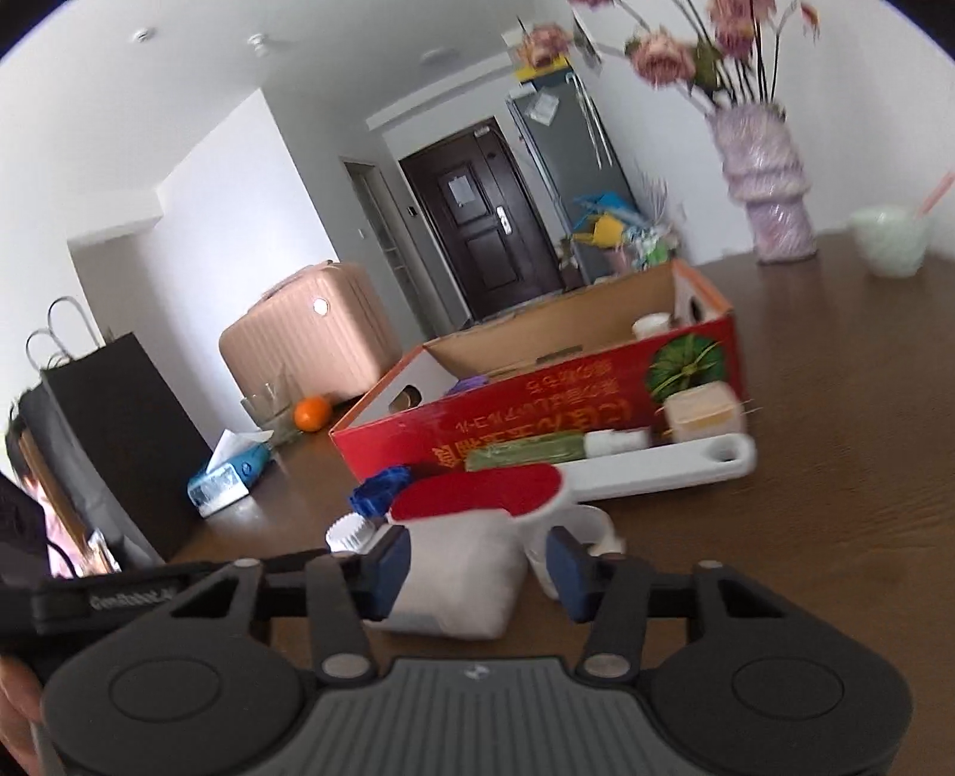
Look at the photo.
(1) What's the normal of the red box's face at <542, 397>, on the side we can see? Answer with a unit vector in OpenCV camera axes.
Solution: (-0.23, 0.43, -0.87)
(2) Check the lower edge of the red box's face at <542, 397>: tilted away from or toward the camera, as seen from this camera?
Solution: away
